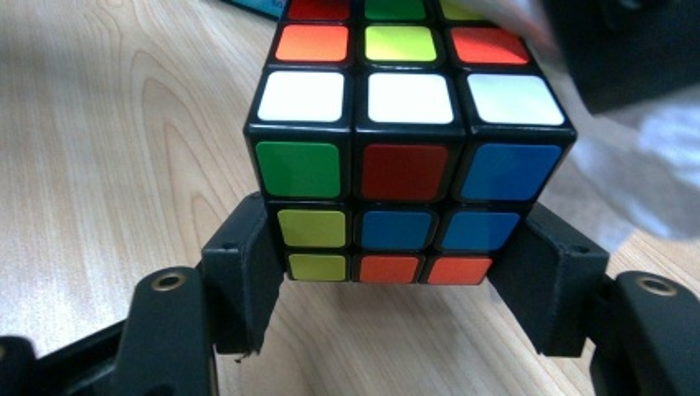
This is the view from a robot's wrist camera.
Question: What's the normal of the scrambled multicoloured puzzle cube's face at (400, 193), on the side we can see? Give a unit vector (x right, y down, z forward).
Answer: (-0.02, 0.75, -0.66)

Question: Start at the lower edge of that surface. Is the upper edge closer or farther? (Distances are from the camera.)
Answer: closer

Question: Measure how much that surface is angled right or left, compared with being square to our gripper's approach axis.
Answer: 1 degree left

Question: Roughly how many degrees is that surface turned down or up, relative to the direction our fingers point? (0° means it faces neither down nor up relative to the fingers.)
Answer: 31 degrees down

